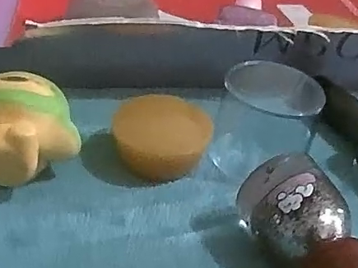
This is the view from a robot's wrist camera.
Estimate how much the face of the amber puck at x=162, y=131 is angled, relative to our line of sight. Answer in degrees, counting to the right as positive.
8
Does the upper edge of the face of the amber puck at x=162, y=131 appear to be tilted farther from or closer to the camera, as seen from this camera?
farther
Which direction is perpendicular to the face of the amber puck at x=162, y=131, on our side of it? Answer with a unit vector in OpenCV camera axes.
[0.12, -0.75, -0.65]
